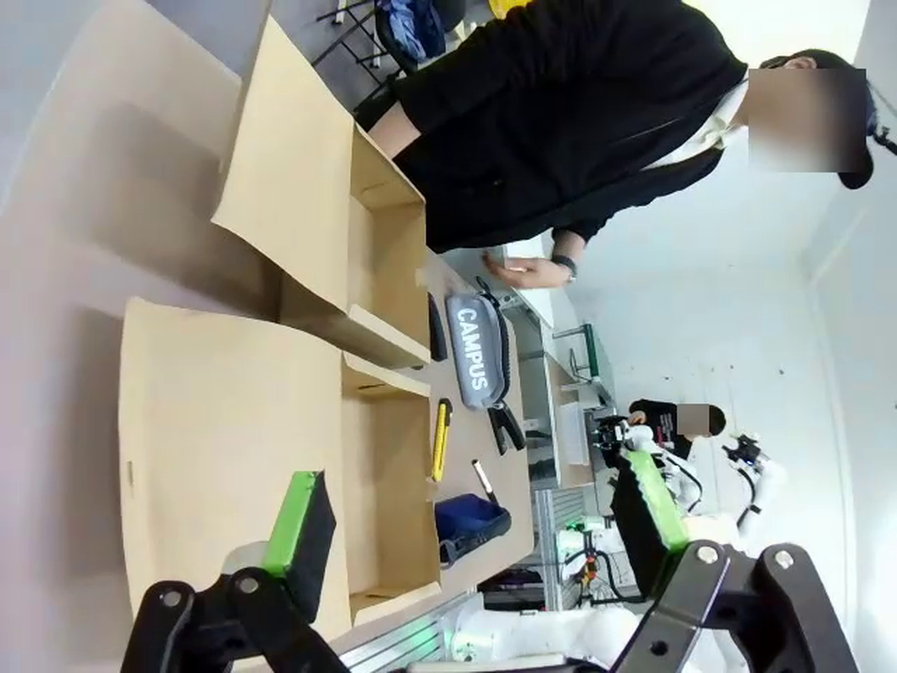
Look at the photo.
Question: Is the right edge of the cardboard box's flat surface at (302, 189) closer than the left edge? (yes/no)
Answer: No

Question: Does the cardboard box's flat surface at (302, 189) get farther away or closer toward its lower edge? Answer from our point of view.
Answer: Closer

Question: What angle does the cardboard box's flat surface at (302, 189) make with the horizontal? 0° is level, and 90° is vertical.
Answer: 7 degrees

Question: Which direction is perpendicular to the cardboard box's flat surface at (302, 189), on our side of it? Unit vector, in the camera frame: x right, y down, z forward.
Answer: (0.95, -0.15, -0.26)

